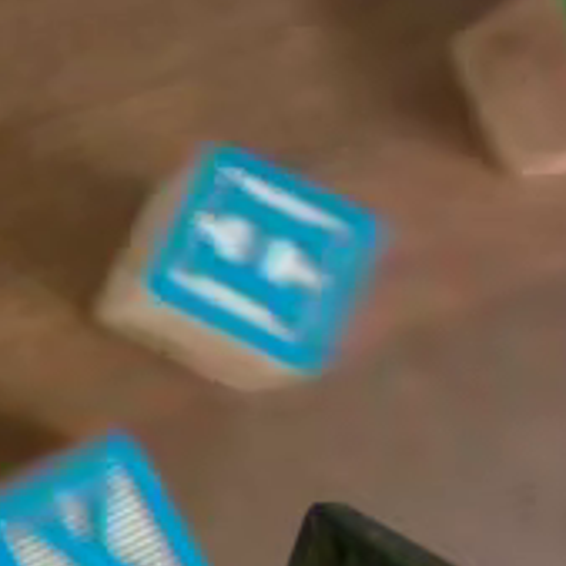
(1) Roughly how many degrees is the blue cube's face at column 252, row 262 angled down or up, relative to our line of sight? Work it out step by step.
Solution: Normal (right, down, forward): (0.34, -0.23, -0.91)
Result: up by 15 deg
